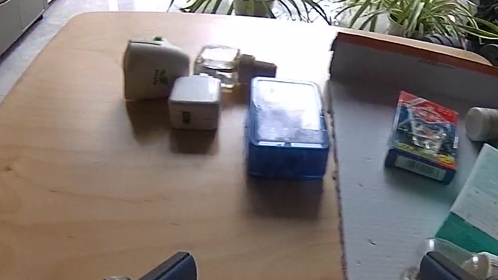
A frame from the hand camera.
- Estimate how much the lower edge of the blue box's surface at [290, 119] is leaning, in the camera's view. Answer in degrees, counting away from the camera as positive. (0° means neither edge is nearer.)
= -51
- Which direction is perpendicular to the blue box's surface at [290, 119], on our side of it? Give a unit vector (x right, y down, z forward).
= [0.05, -0.74, -0.68]
